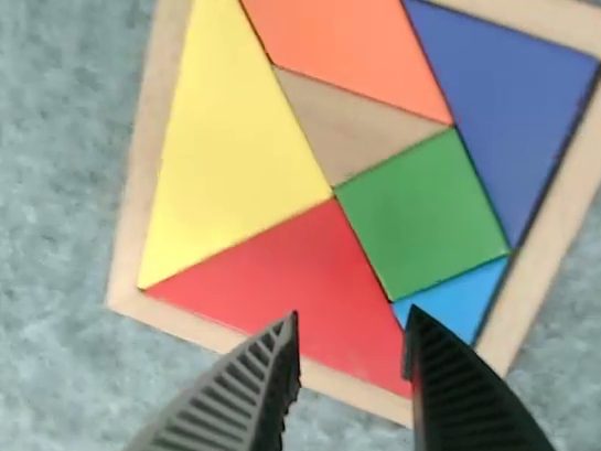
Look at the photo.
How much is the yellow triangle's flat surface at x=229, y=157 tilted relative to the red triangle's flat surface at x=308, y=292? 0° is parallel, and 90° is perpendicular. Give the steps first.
Normal (right, down, forward): (-0.27, 0.20, -0.94)
Other normal: (-0.29, 0.15, -0.94)
Result: 3 deg
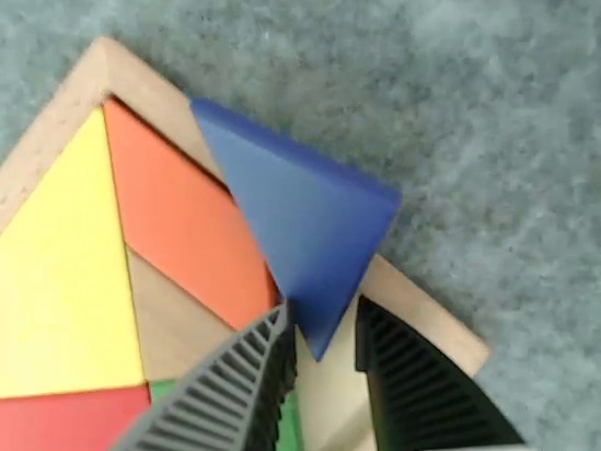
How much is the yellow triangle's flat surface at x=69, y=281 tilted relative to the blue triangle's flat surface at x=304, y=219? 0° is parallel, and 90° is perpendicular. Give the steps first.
Normal (right, down, forward): (-0.16, 0.11, -0.98)
Other normal: (-0.38, 0.21, -0.90)
Result: 15 deg
